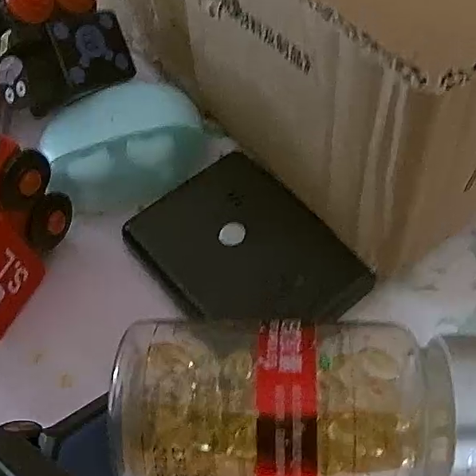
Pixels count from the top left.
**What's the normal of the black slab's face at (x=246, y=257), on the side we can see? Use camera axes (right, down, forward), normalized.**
x=-0.08, y=-0.55, z=-0.83

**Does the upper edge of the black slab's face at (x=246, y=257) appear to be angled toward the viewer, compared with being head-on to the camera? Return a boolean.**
false

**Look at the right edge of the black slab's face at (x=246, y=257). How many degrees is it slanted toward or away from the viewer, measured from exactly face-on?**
5 degrees toward

